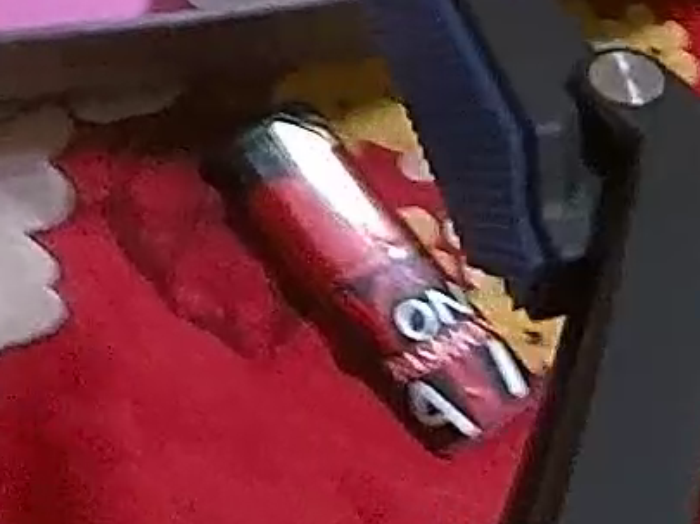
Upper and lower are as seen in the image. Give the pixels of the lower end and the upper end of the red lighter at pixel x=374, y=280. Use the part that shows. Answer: x=501, y=428 and x=249, y=127
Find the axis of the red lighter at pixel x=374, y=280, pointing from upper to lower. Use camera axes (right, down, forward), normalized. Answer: [0.62, 0.79, -0.04]
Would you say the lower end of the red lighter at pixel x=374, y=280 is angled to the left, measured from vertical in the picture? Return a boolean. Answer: false
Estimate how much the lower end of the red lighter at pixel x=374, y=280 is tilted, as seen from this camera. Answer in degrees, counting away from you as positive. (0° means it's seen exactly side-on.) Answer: -1
